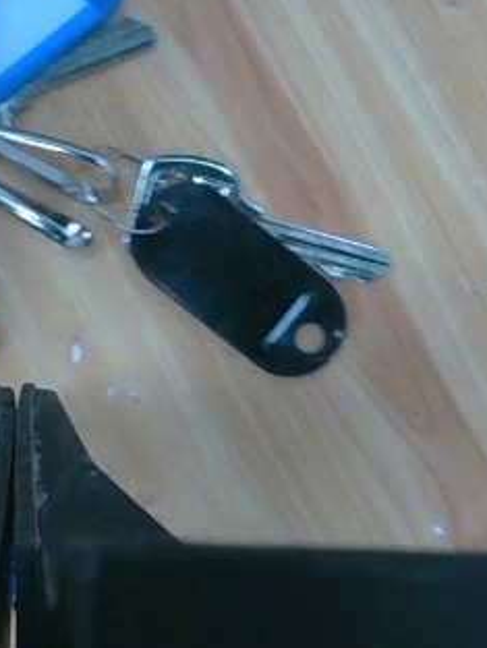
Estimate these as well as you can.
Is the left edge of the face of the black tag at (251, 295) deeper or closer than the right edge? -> Closer.
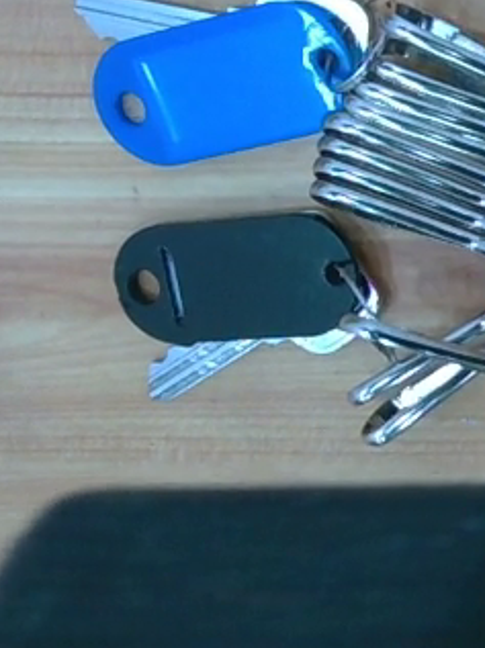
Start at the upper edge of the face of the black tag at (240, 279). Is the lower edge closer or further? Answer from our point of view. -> Further.
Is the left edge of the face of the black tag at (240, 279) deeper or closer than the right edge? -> Deeper.
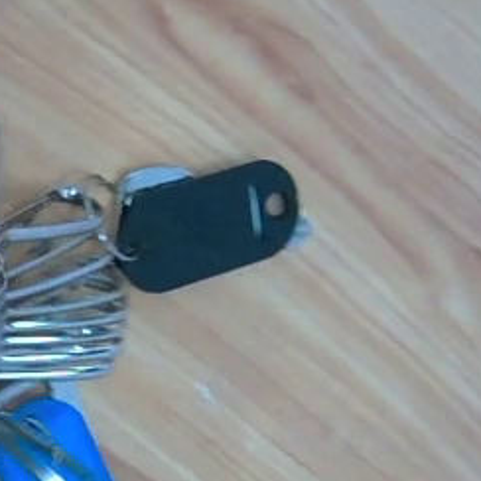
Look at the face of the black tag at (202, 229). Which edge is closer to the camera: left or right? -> The left edge.
